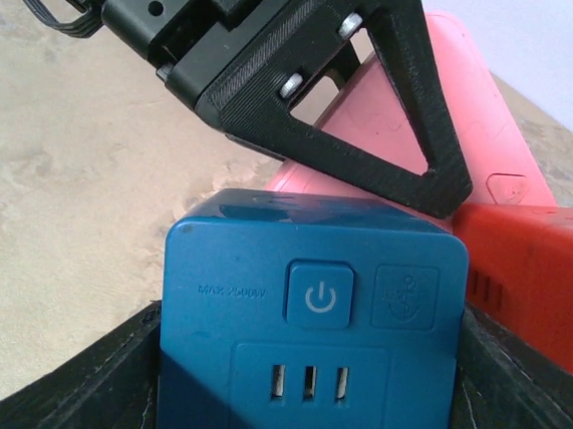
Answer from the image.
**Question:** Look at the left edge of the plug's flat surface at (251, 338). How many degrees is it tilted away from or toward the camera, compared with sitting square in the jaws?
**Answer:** 5 degrees toward the camera.

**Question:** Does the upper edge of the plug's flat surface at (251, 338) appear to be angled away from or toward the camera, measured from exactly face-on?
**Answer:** Toward the camera.

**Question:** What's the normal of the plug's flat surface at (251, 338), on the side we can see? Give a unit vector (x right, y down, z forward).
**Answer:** [0.02, 0.12, -0.99]

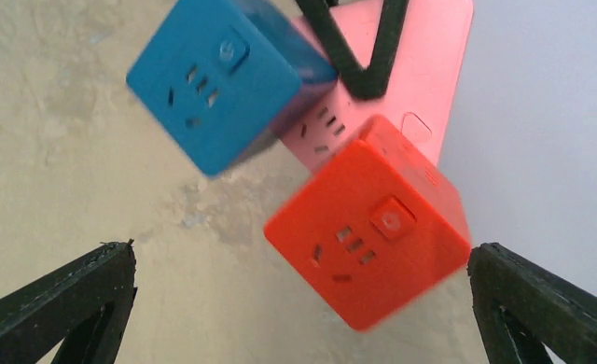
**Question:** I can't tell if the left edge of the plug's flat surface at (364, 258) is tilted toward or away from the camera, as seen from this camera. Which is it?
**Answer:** Away from the camera.

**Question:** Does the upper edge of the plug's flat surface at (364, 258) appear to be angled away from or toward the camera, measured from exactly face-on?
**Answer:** Toward the camera.

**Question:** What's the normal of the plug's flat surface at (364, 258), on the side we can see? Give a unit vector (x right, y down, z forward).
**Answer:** [-0.31, 0.35, -0.88]

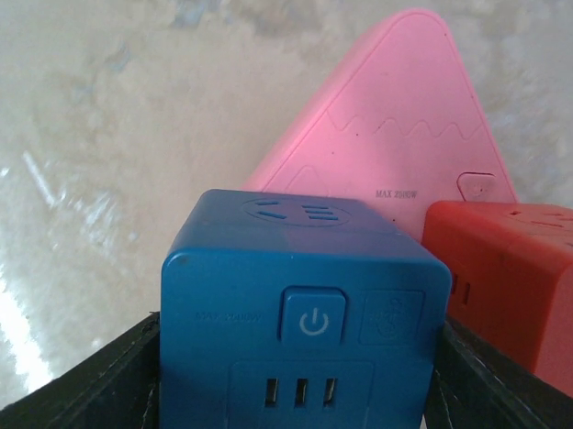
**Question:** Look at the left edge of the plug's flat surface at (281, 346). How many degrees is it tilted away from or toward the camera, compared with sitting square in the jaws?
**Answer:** 8 degrees toward the camera.

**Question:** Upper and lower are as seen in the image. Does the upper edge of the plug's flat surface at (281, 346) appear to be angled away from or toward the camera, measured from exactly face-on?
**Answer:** Toward the camera.

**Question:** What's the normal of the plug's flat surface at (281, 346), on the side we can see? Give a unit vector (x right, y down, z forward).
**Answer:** [0.10, 0.20, -0.98]

